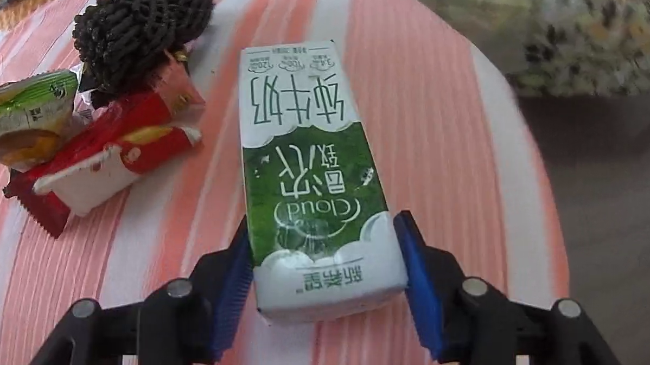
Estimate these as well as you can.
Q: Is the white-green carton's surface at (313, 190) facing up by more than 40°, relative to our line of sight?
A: no
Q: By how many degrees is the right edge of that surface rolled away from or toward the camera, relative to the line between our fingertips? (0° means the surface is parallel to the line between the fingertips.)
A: 0°
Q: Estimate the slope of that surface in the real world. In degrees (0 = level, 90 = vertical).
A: 3°
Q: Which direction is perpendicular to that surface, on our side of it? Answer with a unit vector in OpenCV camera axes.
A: [0.02, -0.44, -0.90]
